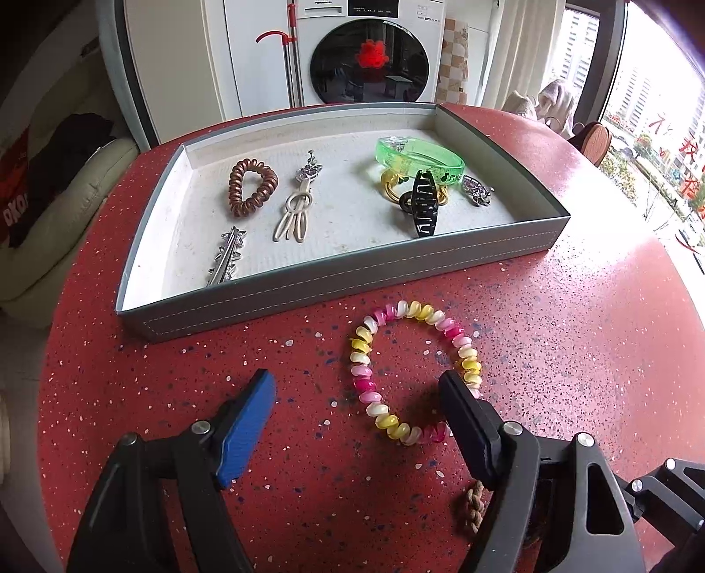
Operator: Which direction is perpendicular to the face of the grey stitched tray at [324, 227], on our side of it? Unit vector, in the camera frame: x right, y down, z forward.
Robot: [-0.01, -0.57, -0.82]
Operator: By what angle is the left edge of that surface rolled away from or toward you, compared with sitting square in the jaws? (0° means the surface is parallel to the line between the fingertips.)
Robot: Away from me by 1°.
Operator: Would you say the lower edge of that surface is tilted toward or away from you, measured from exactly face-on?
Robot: Toward me.
